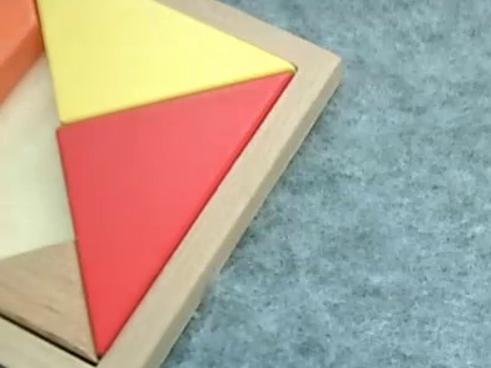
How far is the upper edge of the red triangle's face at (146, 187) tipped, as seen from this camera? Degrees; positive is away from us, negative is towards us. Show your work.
Normal (right, down, forward): x=-0.19, y=-0.46, z=-0.87
Result: 28
